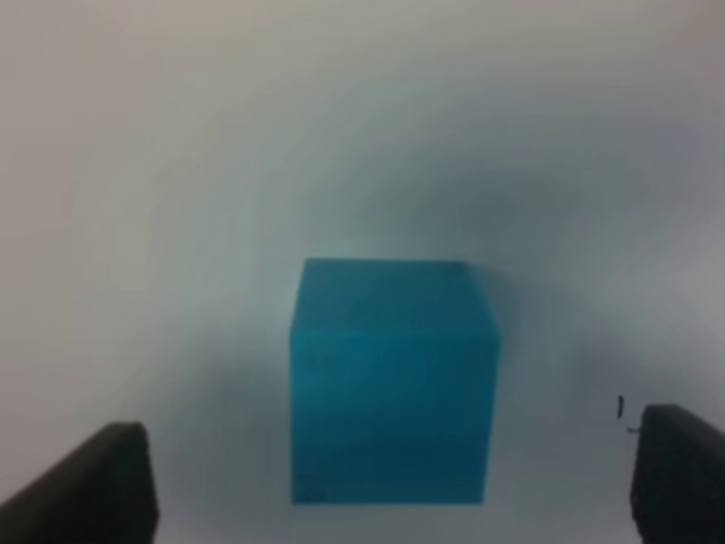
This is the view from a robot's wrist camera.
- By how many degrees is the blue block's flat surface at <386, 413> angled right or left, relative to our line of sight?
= Right by 5 deg.
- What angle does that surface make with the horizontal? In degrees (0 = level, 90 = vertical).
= 4 deg.
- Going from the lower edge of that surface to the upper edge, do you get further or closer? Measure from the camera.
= Closer.
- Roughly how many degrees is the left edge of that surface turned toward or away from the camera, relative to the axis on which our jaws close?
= Toward by 1 deg.
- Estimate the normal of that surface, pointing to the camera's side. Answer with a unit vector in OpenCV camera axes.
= [0.05, 0.30, -0.95]
